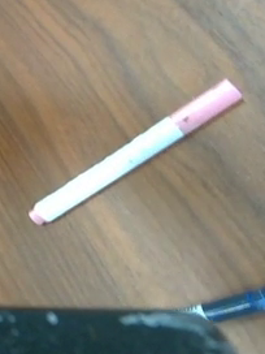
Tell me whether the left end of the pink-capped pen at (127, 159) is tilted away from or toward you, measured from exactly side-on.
Away from me
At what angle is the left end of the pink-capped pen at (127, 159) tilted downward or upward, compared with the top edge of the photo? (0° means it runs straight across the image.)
33 deg downward
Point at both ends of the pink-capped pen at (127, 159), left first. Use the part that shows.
(32, 220) and (237, 88)
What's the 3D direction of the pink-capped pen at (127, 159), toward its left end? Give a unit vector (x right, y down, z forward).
[-0.81, 0.57, 0.17]
